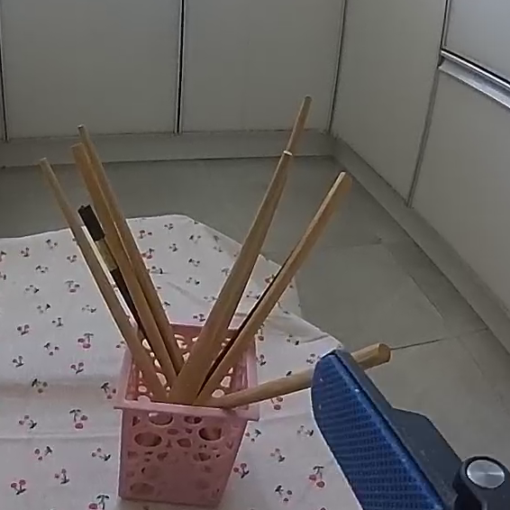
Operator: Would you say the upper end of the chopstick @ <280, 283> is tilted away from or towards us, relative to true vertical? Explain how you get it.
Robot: Ends: upper <348, 175>; lower <205, 388>
Axis, lower to upper (right, down, forward): (0.55, -0.83, -0.04)
Up: (0.14, -0.81, -0.57)
Result: Away from us
